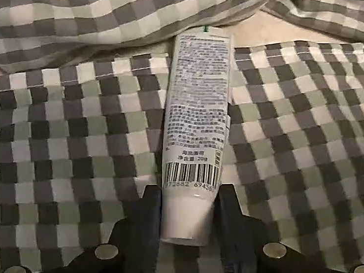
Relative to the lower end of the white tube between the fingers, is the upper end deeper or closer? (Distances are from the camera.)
Deeper
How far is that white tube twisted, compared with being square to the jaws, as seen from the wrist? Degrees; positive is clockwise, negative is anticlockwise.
8
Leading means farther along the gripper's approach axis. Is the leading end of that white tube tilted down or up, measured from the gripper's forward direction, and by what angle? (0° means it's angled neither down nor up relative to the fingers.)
Up by 47°
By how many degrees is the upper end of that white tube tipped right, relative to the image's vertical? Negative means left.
5
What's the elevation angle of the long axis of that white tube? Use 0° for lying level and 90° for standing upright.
2°
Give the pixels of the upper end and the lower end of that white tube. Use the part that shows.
(205, 27) and (185, 245)
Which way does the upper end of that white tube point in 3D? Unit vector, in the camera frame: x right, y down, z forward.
[0.10, -0.91, 0.41]
